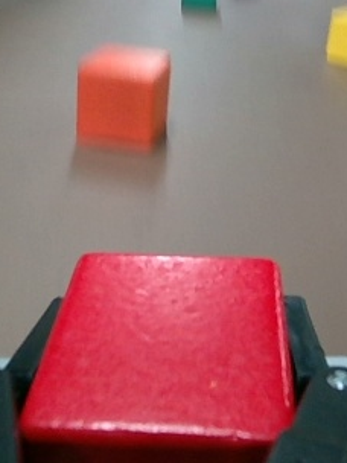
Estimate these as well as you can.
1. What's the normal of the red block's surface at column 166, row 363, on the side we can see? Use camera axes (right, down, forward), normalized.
[0.01, -0.82, -0.57]
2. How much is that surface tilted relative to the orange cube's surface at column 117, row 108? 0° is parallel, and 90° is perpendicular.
89°
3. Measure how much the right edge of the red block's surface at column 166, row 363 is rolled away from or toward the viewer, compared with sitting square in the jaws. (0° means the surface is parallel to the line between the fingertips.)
3° away
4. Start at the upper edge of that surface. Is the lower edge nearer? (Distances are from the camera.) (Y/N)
Y
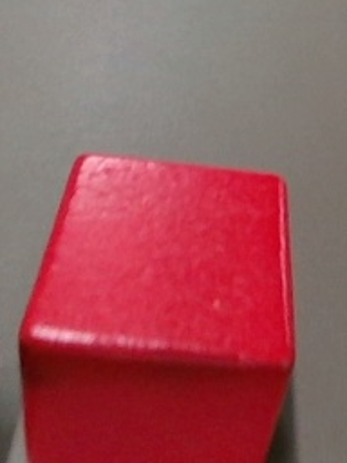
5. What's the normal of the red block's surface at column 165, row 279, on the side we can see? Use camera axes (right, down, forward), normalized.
[0.06, -0.61, -0.79]
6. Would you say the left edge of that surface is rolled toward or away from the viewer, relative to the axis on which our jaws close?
toward
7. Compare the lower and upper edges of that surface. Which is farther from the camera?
upper
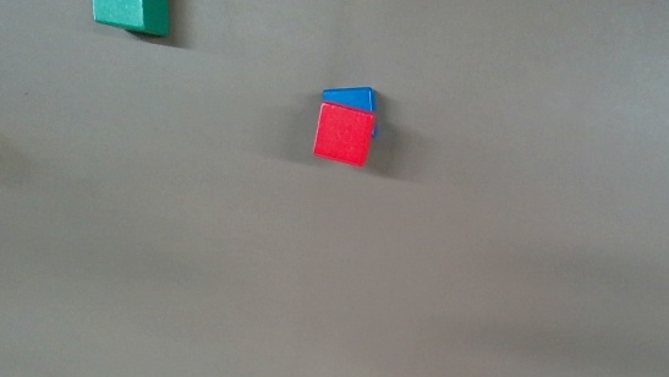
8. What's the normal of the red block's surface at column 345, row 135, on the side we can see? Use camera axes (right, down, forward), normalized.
[-0.16, 0.16, -0.97]
